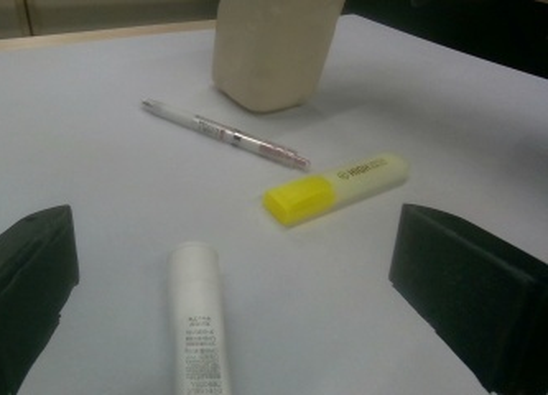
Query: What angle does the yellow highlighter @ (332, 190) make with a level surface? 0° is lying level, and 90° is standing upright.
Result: 0°
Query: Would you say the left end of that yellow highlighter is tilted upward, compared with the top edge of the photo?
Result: No
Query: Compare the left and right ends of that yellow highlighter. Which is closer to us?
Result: The left end
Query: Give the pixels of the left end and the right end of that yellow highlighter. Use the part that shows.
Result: (266, 213) and (407, 164)
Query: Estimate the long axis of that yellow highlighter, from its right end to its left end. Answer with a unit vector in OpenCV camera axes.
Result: (-0.77, 0.26, -0.58)
